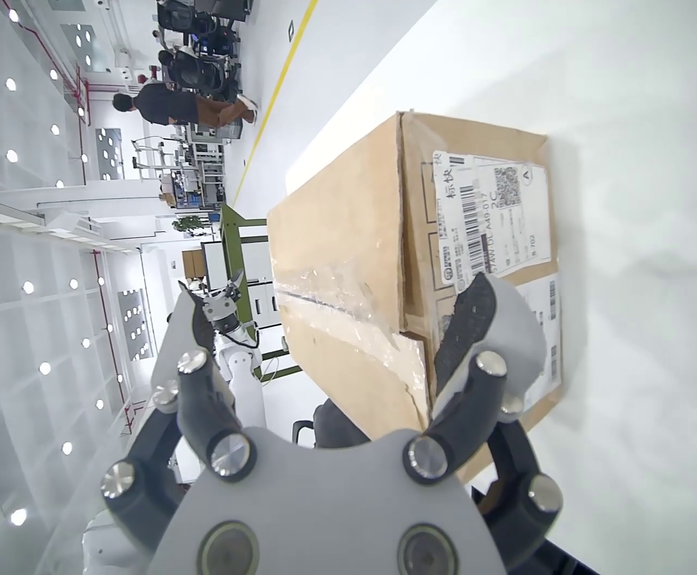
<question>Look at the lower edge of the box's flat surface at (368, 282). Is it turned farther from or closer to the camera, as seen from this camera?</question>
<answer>farther</answer>
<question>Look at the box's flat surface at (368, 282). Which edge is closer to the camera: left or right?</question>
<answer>right</answer>
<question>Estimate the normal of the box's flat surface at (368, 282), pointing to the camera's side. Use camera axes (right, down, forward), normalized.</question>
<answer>(-0.86, 0.20, -0.47)</answer>
